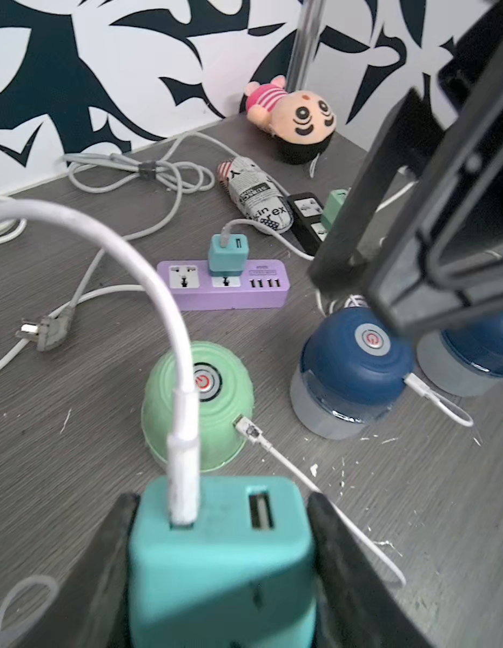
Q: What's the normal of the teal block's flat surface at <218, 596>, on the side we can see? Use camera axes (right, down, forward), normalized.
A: (0.15, 0.11, -0.98)
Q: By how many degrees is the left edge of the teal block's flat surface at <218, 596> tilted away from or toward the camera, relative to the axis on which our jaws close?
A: toward the camera by 3 degrees
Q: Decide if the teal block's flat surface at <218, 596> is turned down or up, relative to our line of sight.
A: down
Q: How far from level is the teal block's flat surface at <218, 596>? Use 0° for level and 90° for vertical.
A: 42 degrees
